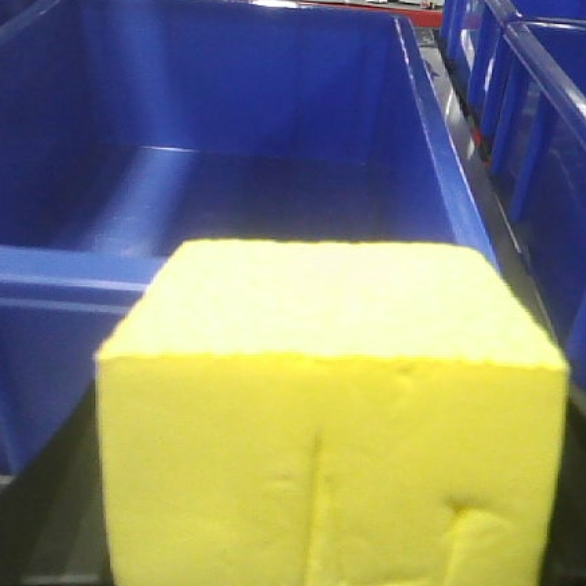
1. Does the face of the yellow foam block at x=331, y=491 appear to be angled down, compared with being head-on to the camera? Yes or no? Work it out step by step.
Normal (right, down, forward): [-0.03, 0.44, -0.90]
Result: Yes
